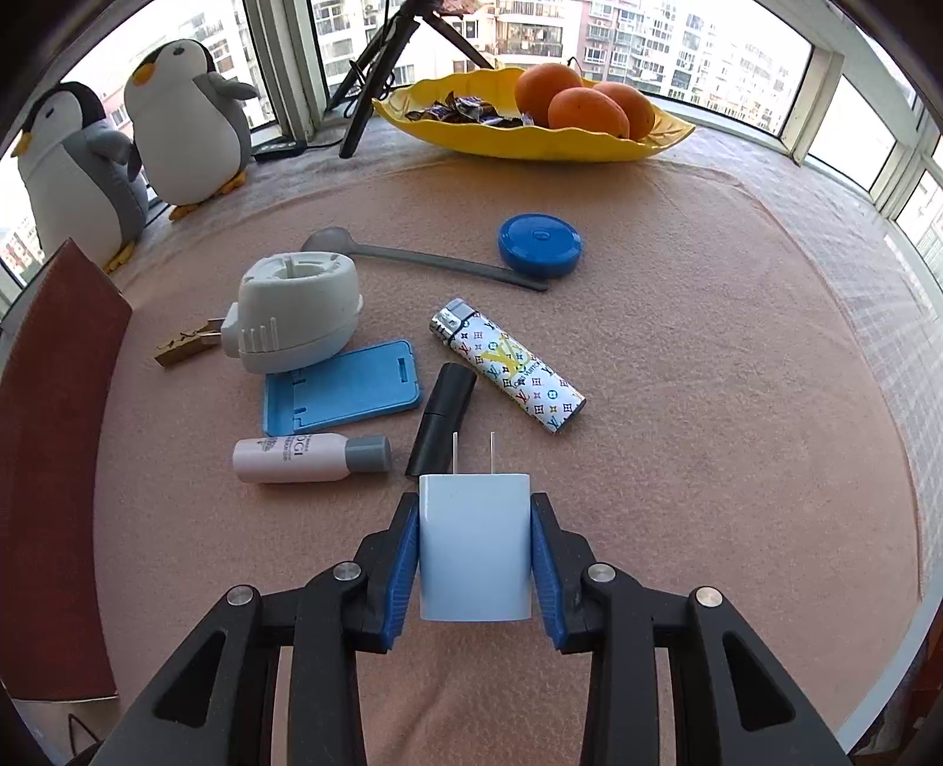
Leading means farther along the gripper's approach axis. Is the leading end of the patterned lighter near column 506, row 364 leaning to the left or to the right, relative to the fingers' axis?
To the left
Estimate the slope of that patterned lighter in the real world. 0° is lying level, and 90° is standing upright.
0°
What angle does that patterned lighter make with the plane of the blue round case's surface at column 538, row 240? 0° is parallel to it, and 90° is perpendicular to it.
1°
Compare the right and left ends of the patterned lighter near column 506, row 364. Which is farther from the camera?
The left end
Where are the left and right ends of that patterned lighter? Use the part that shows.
column 439, row 308 and column 571, row 421
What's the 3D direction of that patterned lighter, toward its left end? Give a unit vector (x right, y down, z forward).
[-0.69, -0.63, 0.35]
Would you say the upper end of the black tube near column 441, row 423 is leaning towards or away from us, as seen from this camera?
Away from us
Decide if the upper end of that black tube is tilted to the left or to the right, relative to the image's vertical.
To the right
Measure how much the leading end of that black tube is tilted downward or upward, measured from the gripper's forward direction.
Upward by 54°
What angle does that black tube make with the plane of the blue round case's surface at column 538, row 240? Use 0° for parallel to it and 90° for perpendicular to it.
1°
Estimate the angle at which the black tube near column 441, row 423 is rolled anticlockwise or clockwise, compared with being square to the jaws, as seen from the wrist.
Clockwise by 21°
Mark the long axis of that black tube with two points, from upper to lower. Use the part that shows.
column 462, row 364 and column 420, row 483
